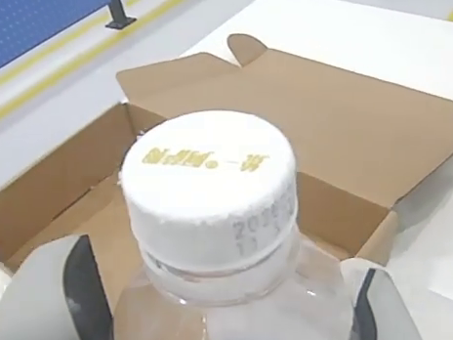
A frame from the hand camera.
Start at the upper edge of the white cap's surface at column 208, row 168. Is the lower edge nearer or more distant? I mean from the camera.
Nearer

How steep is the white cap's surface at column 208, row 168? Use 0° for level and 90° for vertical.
1 degree

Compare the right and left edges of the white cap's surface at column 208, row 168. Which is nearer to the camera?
Right

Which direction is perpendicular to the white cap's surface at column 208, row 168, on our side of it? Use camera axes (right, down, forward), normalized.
[-0.10, -0.76, -0.64]

